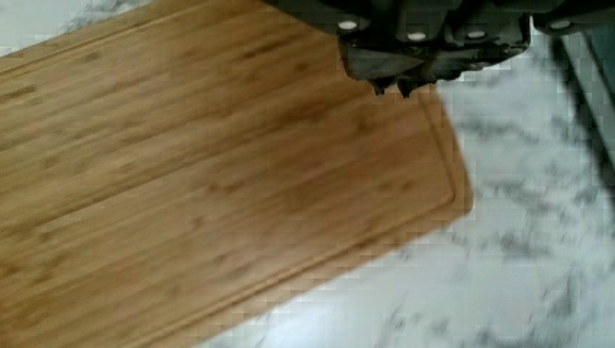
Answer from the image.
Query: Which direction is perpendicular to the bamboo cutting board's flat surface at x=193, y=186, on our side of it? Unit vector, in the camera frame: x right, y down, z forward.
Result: x=0.04, y=-0.24, z=-0.97
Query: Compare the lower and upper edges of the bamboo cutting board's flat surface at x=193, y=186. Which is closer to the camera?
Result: the lower edge
